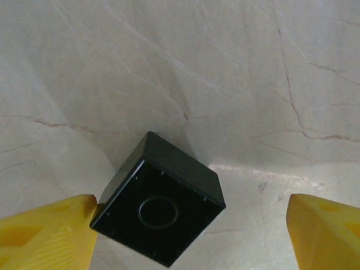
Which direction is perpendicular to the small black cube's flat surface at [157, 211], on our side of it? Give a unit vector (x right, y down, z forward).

[0.05, 0.41, -0.91]

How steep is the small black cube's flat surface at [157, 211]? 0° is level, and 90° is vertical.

2°

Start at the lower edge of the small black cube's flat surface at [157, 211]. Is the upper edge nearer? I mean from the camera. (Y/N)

Y

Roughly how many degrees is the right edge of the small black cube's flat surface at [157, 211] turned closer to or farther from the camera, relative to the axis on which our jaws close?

5° farther

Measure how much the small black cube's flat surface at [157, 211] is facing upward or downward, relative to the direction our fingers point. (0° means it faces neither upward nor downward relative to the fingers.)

7° up

